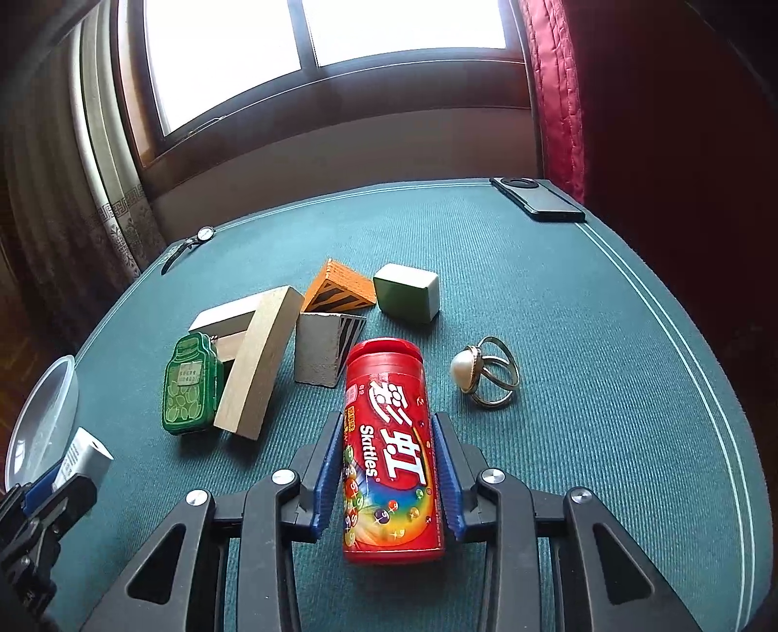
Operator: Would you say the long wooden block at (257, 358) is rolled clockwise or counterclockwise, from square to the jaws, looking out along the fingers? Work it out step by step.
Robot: Ends: upper (286, 285); lower (234, 433)
Axis, lower to upper (right, down, forward): x=0.18, y=-0.84, z=0.51
Fingers: x=0.00, y=-0.17, z=0.99
Result: clockwise
